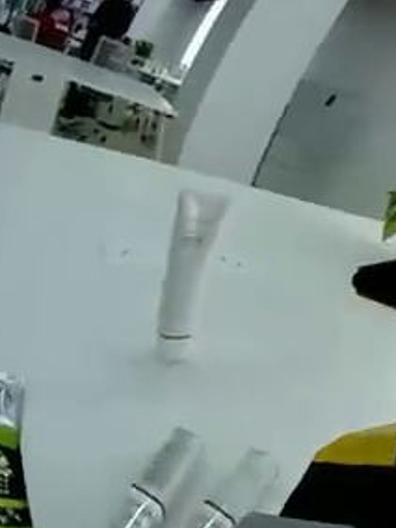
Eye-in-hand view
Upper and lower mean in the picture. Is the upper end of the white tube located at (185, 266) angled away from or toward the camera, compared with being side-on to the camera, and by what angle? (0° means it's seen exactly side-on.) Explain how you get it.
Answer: Ends: upper (206, 189); lower (171, 343)
Axis, lower to upper (right, down, forward): (0.25, -0.90, -0.36)
Result: Toward by 23°.
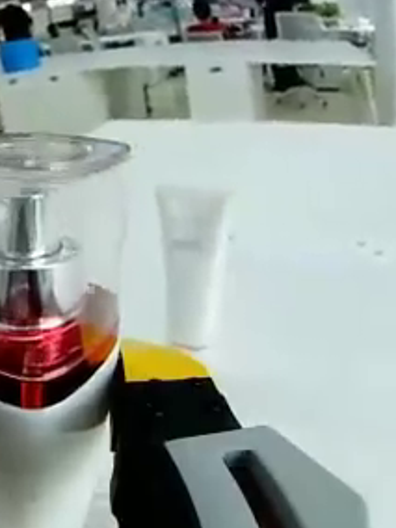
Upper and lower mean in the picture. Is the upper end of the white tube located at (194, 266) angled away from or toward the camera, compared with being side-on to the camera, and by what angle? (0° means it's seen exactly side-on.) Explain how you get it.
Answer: Ends: upper (194, 184); lower (189, 348)
Axis, lower to upper (right, down, forward): (0.01, -0.86, -0.50)
Result: Toward by 32°.
